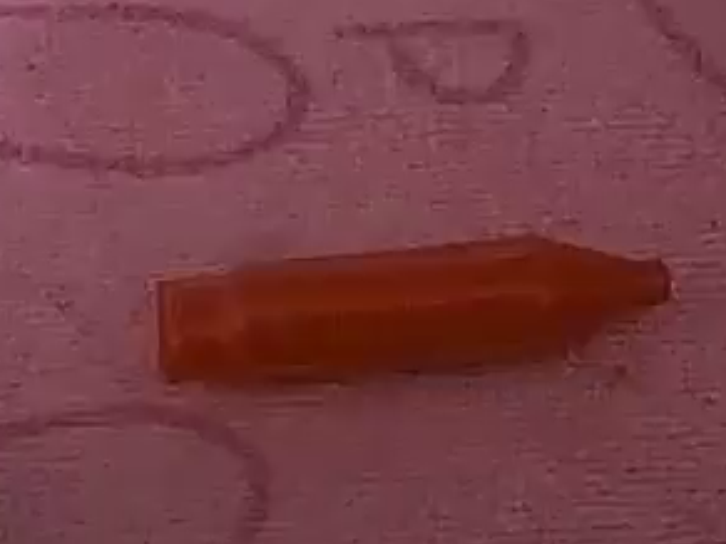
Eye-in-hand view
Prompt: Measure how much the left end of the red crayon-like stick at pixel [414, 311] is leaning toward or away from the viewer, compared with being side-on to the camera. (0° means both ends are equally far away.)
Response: Toward the viewer by 7 degrees

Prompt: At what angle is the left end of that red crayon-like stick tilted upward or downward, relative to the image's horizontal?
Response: Downward by 6 degrees

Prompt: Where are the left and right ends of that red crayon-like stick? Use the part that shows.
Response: [156, 338] and [671, 279]

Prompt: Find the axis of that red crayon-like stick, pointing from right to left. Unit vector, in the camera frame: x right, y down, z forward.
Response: (-0.99, 0.11, -0.09)

